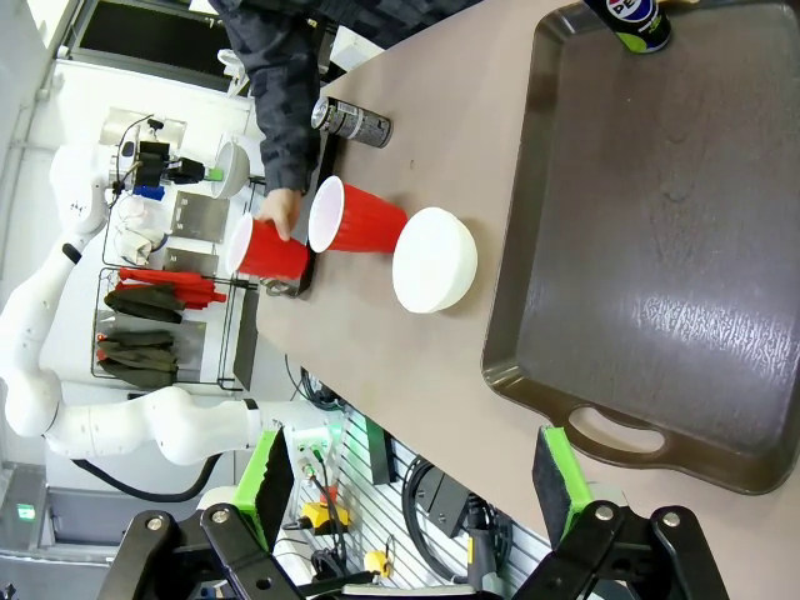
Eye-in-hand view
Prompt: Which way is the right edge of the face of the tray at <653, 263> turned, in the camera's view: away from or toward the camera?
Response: Toward.

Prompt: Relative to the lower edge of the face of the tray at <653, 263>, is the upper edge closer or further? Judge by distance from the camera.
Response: Further.

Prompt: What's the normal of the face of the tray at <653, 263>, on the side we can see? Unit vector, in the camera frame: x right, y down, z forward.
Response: x=-0.82, y=-0.11, z=-0.56

